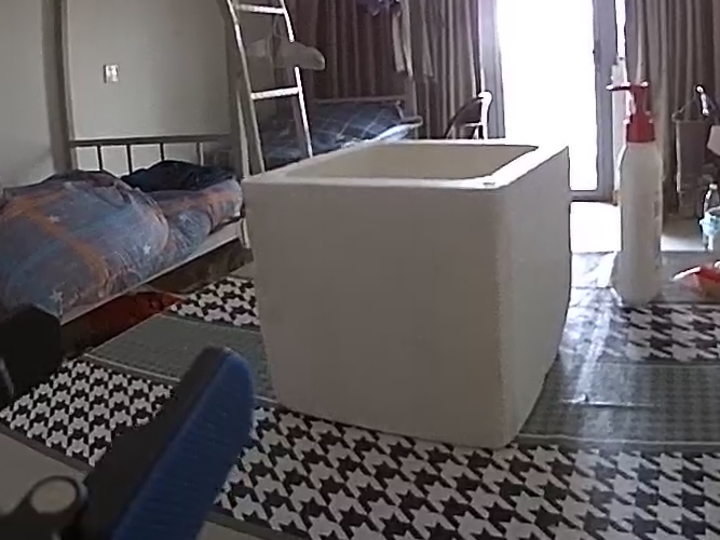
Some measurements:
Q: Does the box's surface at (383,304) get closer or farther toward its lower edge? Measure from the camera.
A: farther
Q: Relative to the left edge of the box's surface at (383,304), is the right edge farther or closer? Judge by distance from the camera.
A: closer
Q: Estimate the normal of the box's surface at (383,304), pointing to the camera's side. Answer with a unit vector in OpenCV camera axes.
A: x=-0.50, y=0.31, z=-0.81
